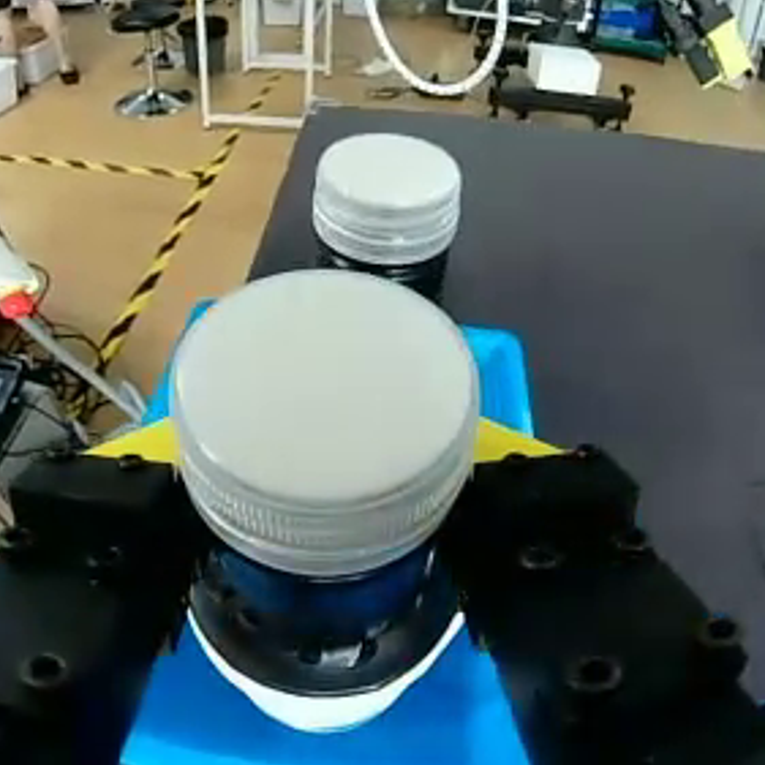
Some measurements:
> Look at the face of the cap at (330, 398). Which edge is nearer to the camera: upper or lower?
the lower edge
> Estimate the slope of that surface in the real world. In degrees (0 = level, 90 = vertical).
11 degrees
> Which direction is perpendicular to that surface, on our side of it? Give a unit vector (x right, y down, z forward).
[0.08, -0.47, -0.88]
